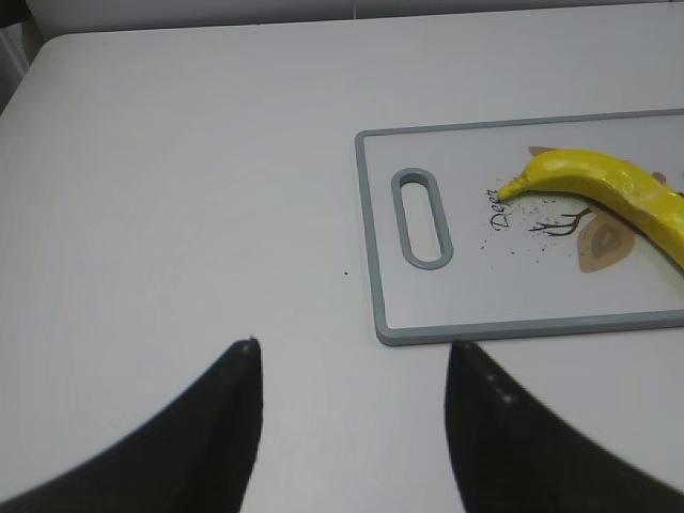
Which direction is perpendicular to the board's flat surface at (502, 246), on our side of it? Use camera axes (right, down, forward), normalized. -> x=-0.04, y=-0.60, z=-0.80
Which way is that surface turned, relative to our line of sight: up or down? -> up
